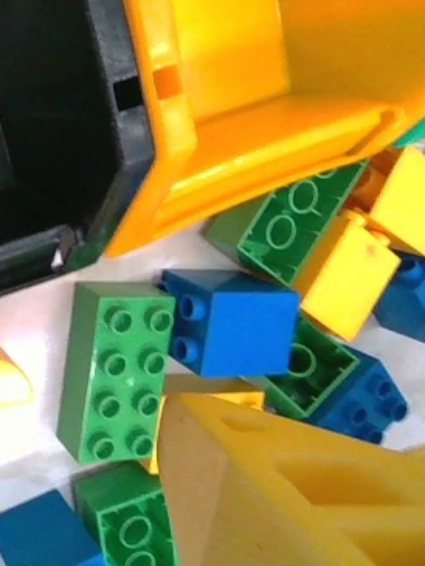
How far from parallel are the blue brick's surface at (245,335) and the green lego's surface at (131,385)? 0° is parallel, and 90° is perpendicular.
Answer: 2 degrees
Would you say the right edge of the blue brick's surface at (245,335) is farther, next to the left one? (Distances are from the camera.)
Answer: yes
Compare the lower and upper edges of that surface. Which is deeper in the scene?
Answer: the lower edge
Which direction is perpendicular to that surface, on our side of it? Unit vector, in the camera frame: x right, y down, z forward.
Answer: [0.60, 0.28, -0.75]
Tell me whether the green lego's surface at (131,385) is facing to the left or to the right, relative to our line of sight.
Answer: right
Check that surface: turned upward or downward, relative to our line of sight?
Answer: down
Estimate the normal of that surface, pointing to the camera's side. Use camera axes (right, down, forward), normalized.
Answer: [0.62, 0.29, -0.73]
